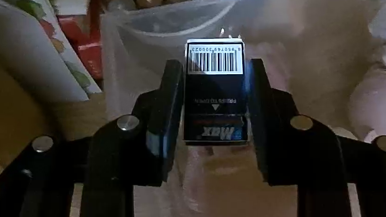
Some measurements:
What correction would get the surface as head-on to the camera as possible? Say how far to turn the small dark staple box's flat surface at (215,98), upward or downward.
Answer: turn it 10° downward
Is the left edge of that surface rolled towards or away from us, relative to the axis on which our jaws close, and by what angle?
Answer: 4° away from us
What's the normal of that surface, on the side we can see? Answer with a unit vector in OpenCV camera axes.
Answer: (-0.13, -0.14, -0.98)
